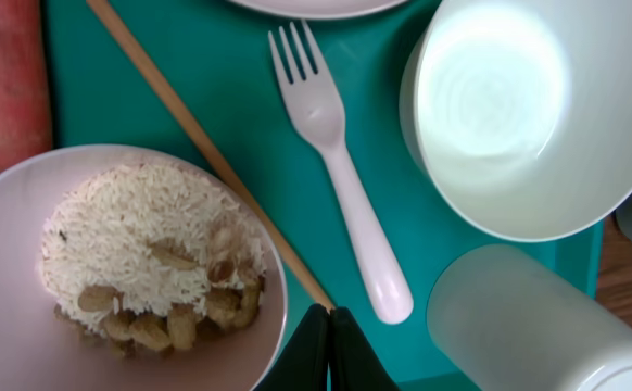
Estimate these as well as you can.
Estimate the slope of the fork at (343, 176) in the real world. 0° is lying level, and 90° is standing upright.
2 deg
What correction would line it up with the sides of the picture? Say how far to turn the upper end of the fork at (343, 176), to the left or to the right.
turn it 22 deg right
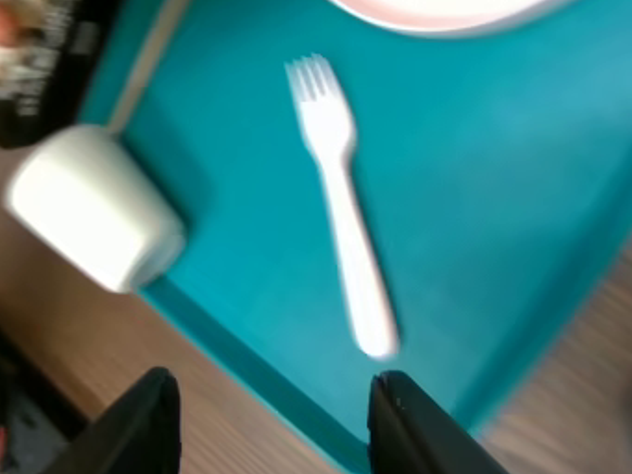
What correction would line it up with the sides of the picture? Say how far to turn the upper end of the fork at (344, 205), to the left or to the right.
turn it 12 deg right
